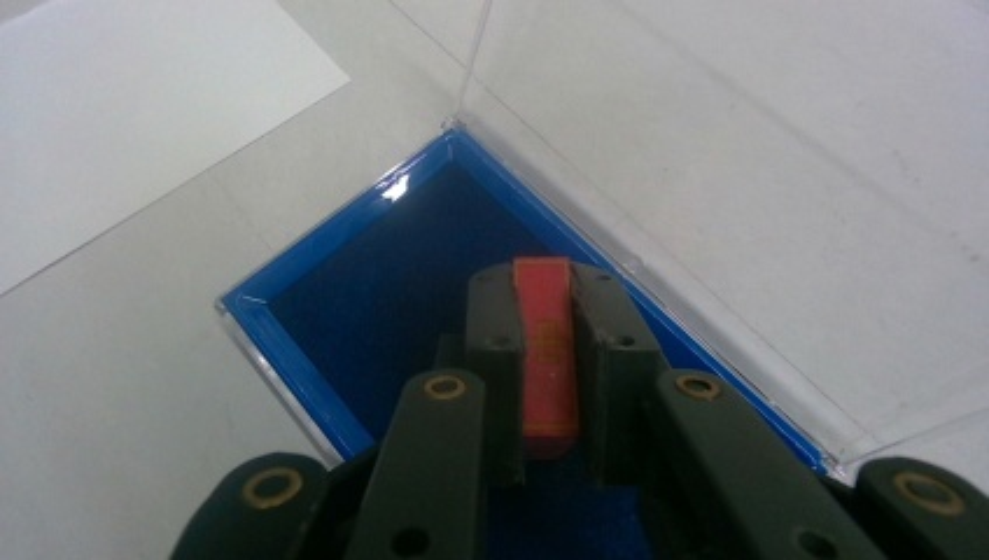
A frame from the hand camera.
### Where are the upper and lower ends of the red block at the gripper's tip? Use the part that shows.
545,258 and 554,458

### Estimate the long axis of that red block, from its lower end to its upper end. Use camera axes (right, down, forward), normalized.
[0.01, -0.86, 0.51]

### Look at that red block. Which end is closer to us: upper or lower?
lower

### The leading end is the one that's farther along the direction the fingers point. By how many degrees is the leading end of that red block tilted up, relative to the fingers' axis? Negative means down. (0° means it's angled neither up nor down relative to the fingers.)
41

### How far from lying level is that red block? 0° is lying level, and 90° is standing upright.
9°

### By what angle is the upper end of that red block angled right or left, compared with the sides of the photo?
3° left

